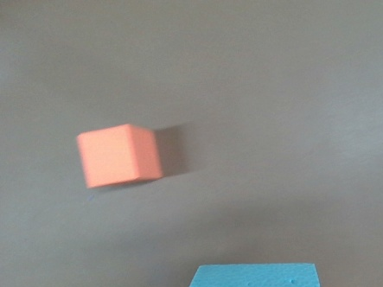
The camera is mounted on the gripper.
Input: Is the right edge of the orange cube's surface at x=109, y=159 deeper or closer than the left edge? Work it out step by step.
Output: Normal (right, down, forward): x=-0.32, y=-0.07, z=-0.95
Result: closer
